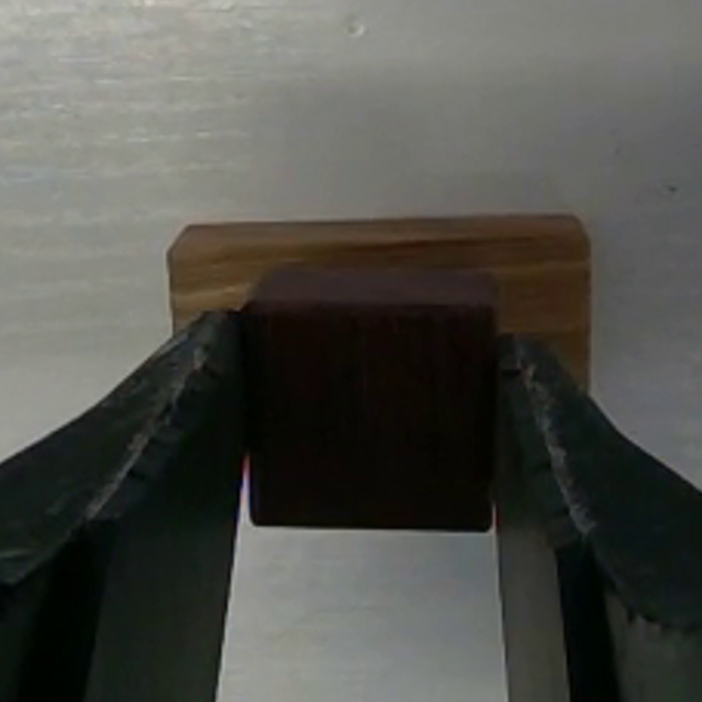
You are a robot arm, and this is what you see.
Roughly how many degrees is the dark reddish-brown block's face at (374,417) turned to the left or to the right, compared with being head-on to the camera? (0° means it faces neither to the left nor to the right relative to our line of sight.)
5 deg to the left
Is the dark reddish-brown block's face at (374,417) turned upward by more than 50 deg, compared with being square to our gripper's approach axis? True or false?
false
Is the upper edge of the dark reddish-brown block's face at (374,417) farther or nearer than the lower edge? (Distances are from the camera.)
nearer
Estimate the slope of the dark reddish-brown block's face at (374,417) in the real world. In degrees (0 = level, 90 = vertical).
4 deg
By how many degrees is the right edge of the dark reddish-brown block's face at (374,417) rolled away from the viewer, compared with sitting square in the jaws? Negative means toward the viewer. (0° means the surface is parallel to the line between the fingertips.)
-2
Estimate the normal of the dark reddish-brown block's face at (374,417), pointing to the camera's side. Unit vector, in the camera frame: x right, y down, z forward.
x=-0.10, y=0.35, z=-0.93
